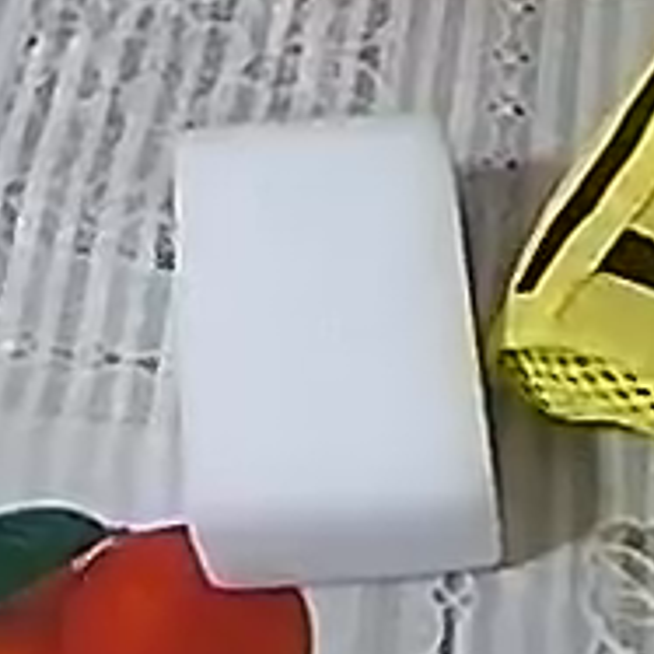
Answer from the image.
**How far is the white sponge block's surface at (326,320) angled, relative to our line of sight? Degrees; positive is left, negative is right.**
7

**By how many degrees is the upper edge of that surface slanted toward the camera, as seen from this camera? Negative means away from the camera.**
-28

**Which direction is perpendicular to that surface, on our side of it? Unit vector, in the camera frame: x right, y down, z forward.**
[-0.10, -0.46, -0.88]

